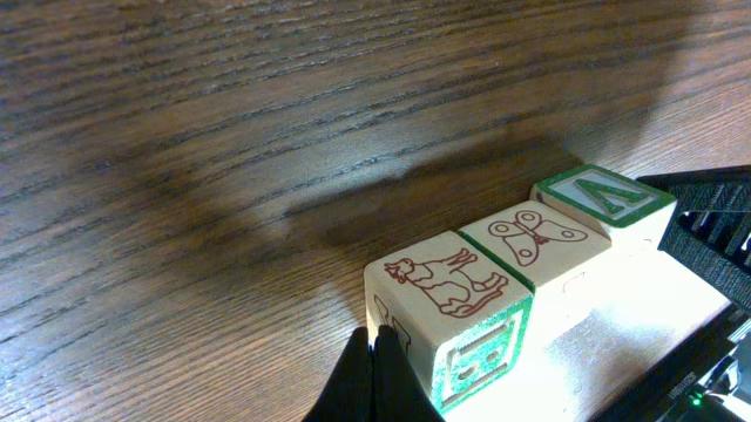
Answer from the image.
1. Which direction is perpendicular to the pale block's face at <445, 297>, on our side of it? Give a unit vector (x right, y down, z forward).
x=-0.06, y=-0.84, z=-0.54
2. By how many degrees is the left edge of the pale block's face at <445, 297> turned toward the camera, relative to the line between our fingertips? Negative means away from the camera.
-4
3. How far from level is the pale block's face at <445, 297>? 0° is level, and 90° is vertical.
90 degrees
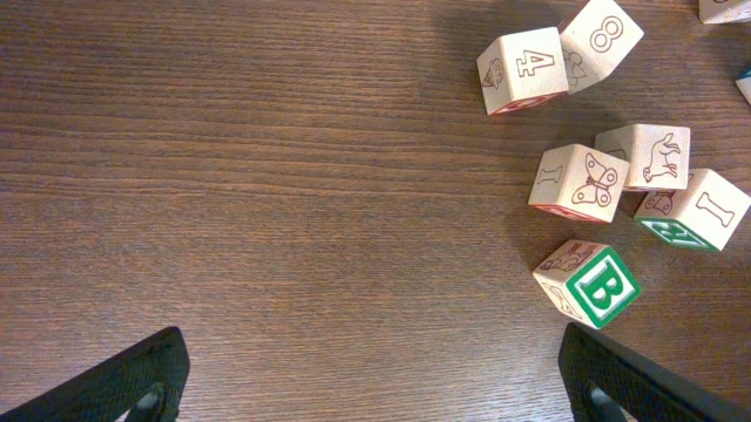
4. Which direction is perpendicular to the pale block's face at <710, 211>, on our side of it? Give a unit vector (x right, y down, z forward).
x=0.06, y=0.02, z=-1.00
